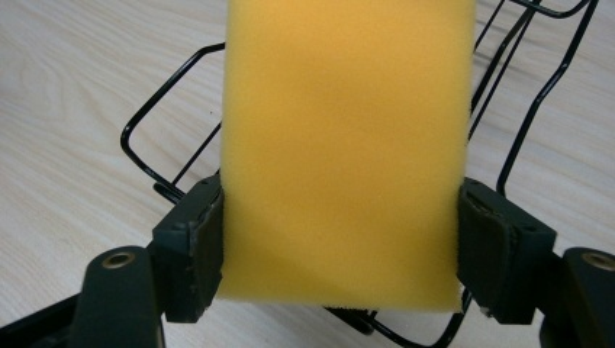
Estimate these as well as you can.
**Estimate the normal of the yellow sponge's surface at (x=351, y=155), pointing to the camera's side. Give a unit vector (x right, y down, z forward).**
[-0.04, 0.07, -1.00]

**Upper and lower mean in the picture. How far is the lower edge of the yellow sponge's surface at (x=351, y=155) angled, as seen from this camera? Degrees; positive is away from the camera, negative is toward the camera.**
1

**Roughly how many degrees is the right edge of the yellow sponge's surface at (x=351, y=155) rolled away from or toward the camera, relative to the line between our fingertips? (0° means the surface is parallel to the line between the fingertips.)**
3 deg toward the camera

